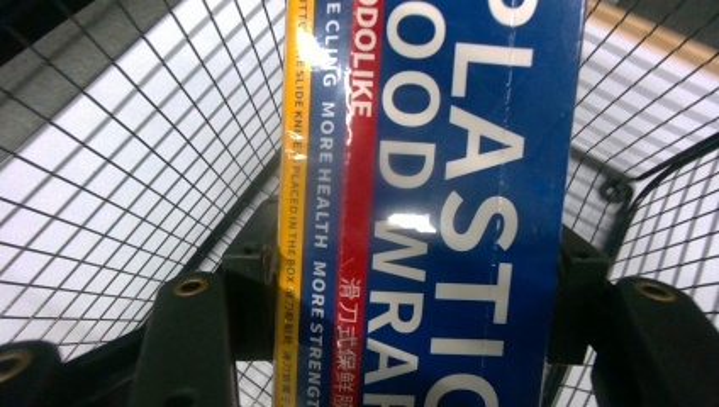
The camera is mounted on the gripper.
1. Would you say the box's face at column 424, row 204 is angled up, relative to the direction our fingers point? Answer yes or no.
Yes
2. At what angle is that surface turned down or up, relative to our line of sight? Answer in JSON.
{"direction": "down", "degrees": 5}
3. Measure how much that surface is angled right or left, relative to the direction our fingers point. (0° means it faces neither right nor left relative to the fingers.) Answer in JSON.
{"direction": "right", "degrees": 1}
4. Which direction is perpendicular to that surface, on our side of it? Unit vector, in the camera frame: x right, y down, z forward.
[0.02, 0.08, -1.00]
